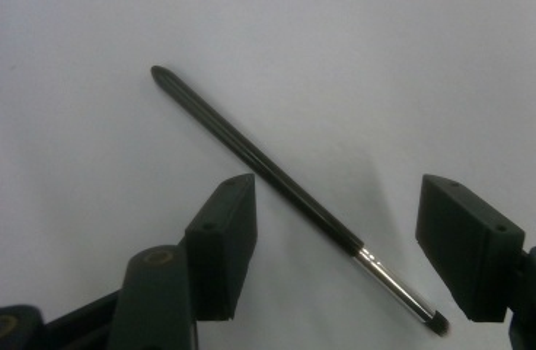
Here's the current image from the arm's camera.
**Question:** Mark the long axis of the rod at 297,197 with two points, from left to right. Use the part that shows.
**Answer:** 152,67 and 447,331

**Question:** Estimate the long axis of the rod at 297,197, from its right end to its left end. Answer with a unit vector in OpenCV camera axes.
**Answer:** [-0.74, -0.67, -0.04]

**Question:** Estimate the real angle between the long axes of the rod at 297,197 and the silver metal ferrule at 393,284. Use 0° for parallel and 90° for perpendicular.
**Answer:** 4°

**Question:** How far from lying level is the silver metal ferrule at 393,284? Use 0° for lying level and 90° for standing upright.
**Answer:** 3°

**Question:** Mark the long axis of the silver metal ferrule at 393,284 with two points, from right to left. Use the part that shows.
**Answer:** 431,319 and 359,252

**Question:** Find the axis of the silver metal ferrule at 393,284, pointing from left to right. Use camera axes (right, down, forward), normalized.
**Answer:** [0.73, 0.68, -0.03]

